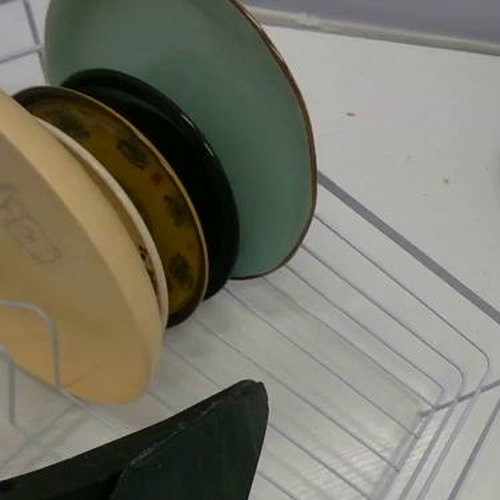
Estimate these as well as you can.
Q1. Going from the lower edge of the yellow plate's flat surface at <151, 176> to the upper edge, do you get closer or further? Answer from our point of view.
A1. Closer

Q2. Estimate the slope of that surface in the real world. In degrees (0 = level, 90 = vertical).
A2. 61 degrees

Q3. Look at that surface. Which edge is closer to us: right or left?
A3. Right

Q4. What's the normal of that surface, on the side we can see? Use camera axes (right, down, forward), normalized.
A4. x=-0.38, y=0.29, z=-0.88

